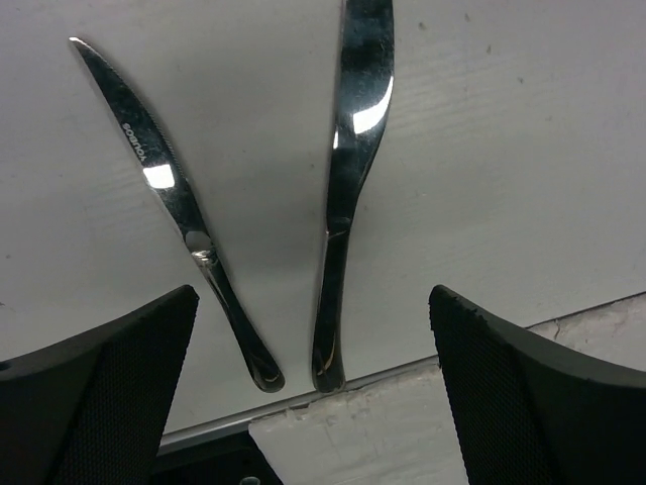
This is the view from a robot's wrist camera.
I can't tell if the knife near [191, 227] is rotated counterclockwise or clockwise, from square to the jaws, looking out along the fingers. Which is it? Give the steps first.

Ends: upper [90, 32]; lower [276, 391]
Axis, lower to upper (right, down, forward): x=-0.28, y=-0.83, z=-0.48
Fingers: x=0.00, y=-0.74, z=0.67
Result: CCW

